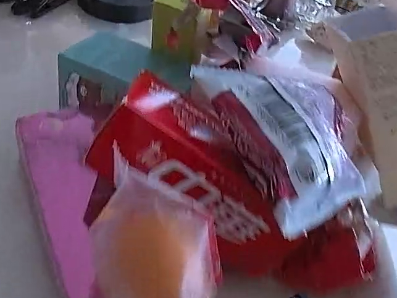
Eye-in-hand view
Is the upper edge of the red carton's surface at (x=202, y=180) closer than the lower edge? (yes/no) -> Yes
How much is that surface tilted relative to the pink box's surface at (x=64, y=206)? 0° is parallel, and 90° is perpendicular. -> 72 degrees
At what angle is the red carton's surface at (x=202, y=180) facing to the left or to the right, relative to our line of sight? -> 1 degree right
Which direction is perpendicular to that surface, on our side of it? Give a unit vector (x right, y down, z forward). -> [0.01, 0.39, -0.92]
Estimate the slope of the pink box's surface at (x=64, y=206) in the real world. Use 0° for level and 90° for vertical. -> 3 degrees
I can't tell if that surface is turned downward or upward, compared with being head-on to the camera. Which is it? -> Up
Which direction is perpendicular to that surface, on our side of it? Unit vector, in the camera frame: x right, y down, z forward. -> [0.18, -0.74, -0.64]
